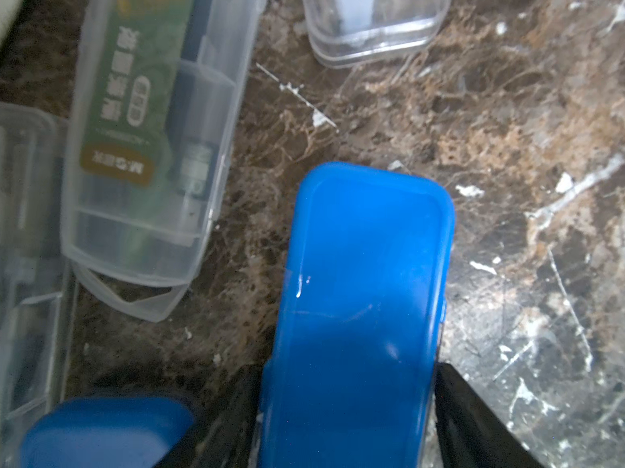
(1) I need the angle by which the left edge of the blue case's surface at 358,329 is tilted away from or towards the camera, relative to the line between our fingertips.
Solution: 0 degrees
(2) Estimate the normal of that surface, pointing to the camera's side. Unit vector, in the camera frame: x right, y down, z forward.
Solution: (-0.11, 0.01, -0.99)
